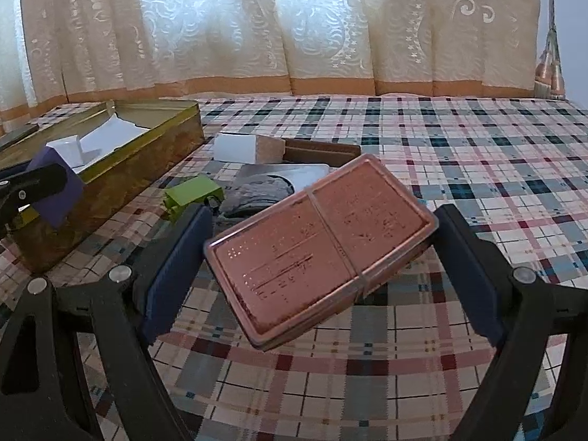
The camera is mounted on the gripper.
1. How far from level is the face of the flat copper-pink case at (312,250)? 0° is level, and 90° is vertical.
23°.
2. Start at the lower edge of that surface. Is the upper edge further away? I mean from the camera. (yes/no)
Yes.
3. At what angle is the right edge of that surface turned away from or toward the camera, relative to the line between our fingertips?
Toward the camera by 2°.
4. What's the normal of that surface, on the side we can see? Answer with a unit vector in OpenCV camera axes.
x=-0.10, y=-0.48, z=-0.87
